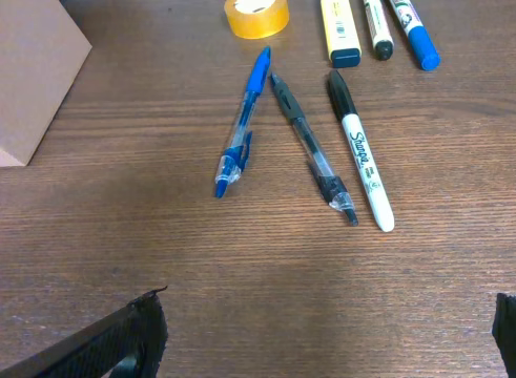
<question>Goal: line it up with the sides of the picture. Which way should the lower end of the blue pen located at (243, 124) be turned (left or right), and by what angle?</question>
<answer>Turn it 16 degrees right.</answer>
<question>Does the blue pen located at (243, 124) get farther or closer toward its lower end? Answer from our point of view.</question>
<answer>Closer.</answer>
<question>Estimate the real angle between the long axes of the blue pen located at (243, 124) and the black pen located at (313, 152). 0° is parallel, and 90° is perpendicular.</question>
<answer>29 degrees.</answer>
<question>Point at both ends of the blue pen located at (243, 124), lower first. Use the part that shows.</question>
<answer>(222, 199) and (266, 46)</answer>
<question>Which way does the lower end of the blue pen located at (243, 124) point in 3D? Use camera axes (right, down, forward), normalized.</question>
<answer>x=-0.19, y=0.87, z=-0.46</answer>
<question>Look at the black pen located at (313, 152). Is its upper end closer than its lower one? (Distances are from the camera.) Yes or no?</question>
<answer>No.</answer>
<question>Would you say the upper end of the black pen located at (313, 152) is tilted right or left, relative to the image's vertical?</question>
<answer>Left.</answer>
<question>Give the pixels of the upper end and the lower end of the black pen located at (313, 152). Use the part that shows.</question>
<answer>(272, 72) and (352, 227)</answer>
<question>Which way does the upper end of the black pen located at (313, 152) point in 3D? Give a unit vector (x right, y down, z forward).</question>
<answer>x=-0.29, y=-0.78, z=0.56</answer>
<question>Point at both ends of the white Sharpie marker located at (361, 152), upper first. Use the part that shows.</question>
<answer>(331, 71) and (390, 231)</answer>
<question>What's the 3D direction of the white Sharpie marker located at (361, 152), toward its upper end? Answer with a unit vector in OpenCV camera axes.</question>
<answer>x=-0.13, y=-0.84, z=0.53</answer>
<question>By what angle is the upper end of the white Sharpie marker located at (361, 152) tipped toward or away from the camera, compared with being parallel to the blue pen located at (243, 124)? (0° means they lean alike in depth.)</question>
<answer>2 degrees toward.</answer>
